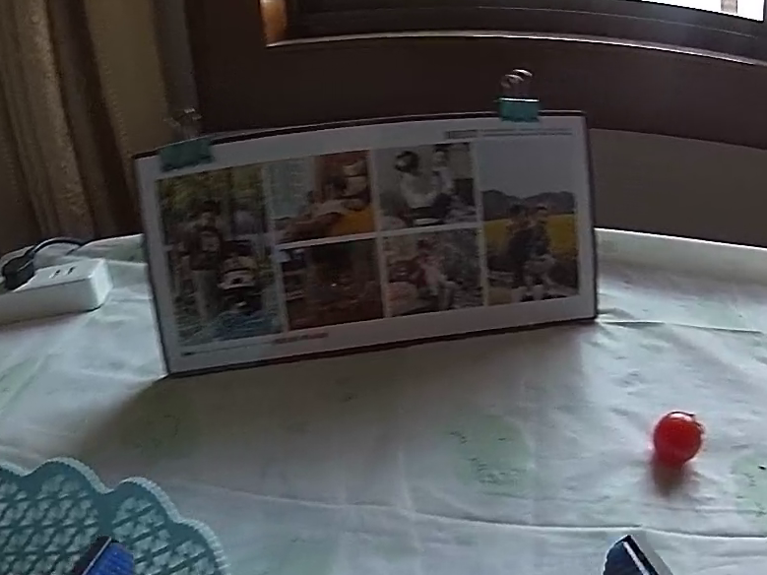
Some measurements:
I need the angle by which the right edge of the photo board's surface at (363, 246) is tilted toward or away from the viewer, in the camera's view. Away by 6 degrees
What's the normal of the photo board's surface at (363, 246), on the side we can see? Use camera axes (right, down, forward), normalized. x=0.14, y=0.14, z=-0.98
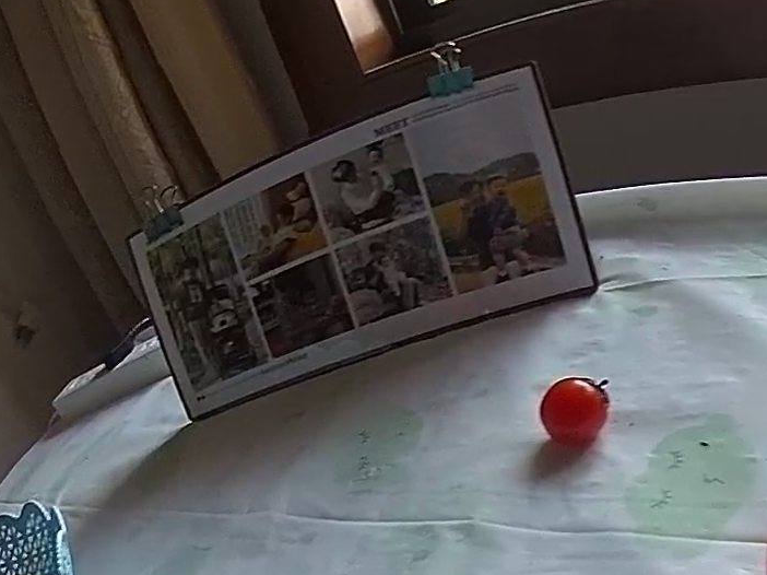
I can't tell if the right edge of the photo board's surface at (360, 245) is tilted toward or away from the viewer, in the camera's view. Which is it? Toward
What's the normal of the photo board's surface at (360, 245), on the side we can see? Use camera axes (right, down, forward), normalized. x=-0.30, y=0.10, z=-0.95
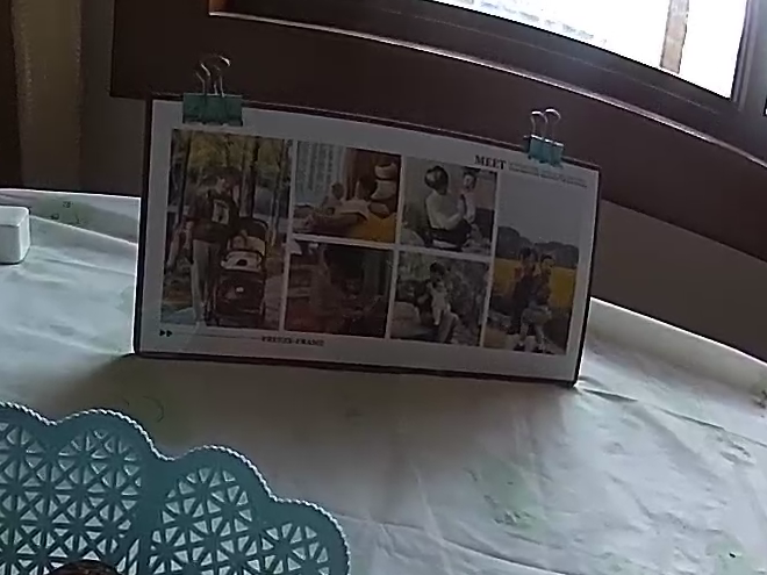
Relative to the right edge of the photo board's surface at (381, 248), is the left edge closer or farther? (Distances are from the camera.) Closer
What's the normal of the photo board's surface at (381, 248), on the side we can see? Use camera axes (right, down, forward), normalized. x=0.36, y=0.12, z=-0.92
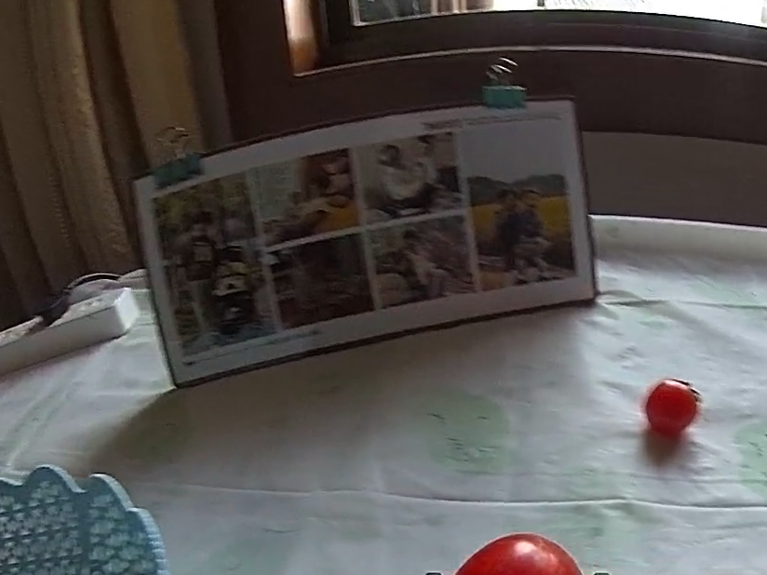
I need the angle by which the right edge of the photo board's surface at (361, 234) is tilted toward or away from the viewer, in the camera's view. 0 degrees
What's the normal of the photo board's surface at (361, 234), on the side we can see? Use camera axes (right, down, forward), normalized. x=0.04, y=0.09, z=-1.00
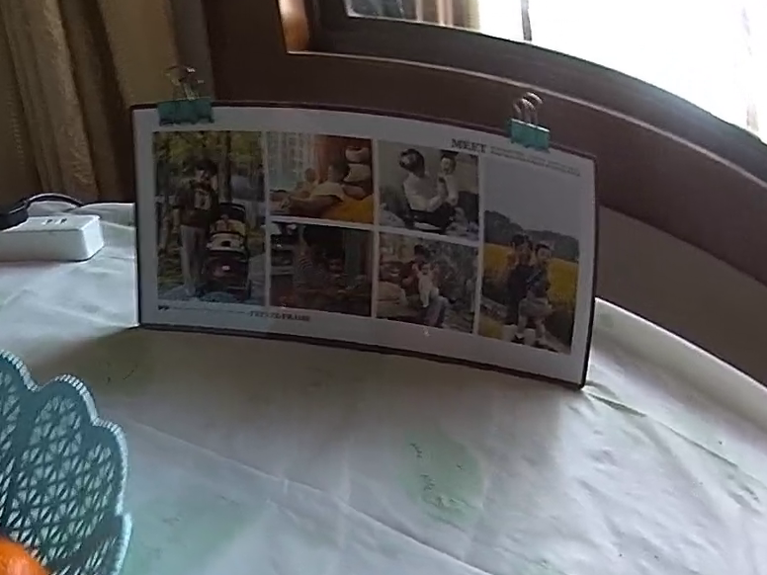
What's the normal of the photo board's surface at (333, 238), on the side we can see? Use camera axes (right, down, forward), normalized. x=0.10, y=0.07, z=-0.99
